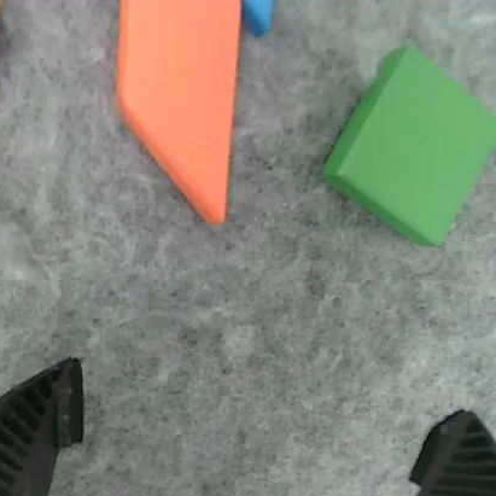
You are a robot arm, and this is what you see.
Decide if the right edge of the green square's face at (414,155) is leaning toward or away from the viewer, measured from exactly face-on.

Away.

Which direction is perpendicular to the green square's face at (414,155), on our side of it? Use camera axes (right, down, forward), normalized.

(0.42, 0.07, -0.91)

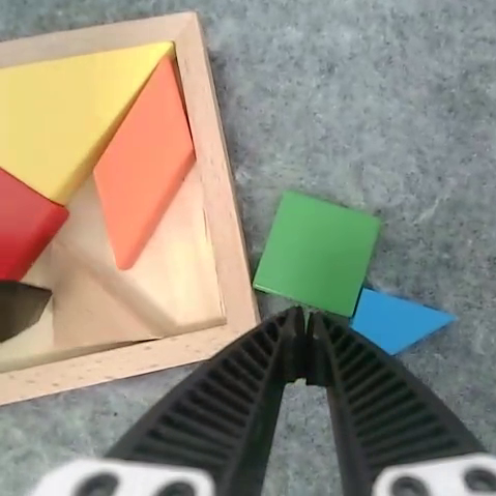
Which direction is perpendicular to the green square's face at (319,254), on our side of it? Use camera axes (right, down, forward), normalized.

(-0.14, -0.14, -0.98)

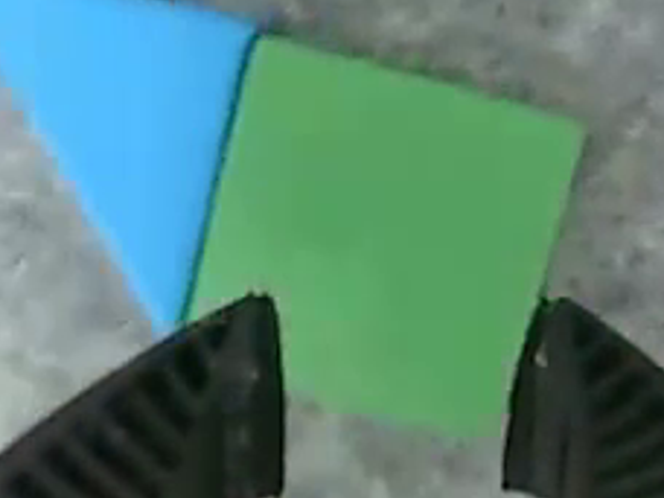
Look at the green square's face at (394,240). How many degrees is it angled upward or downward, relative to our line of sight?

11° down.

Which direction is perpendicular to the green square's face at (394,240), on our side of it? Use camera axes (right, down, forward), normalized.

(-0.04, 0.20, -0.98)

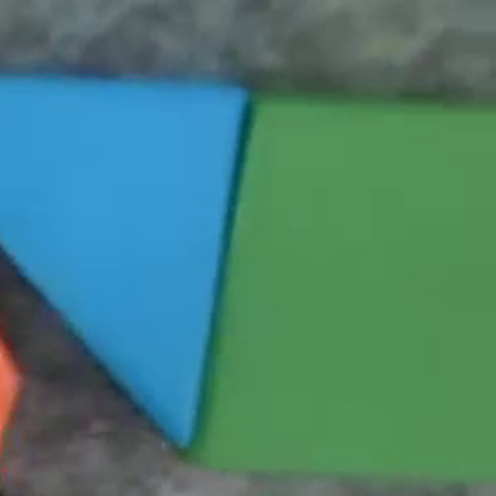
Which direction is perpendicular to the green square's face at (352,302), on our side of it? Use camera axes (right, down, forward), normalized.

(0.33, 0.25, -0.91)

